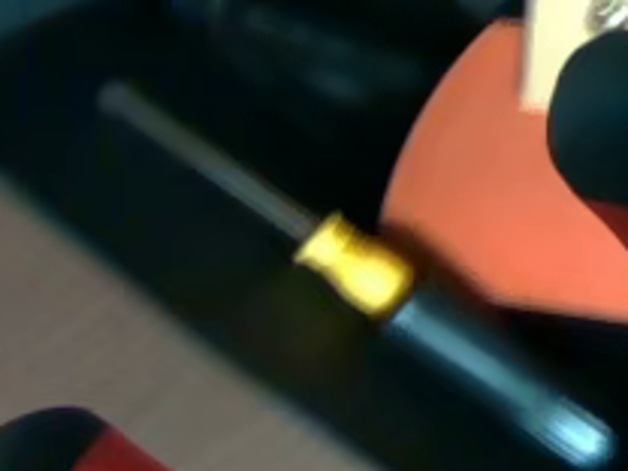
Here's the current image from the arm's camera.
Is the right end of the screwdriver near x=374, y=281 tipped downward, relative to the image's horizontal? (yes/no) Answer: yes
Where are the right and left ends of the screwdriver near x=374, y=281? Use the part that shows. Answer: x=612, y=456 and x=108, y=85
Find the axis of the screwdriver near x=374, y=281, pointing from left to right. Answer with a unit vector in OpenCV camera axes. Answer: (0.77, 0.64, 0.05)
